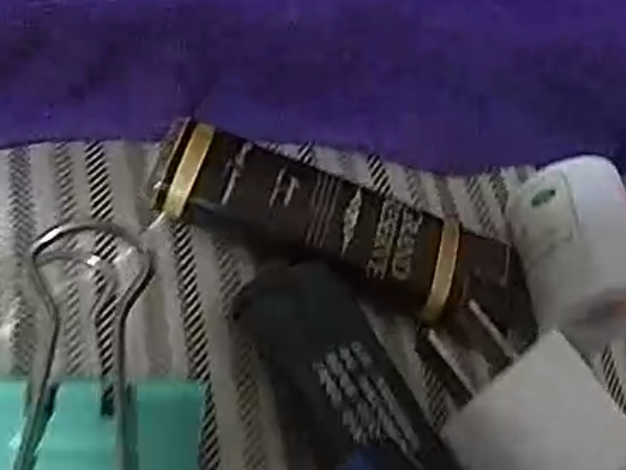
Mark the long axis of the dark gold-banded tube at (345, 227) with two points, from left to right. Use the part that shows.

(158, 156) and (530, 301)

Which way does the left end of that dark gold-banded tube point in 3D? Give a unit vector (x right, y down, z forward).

[-0.93, -0.35, -0.12]

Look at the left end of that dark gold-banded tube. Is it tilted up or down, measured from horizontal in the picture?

up

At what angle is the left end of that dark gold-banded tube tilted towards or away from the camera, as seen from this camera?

towards by 9°

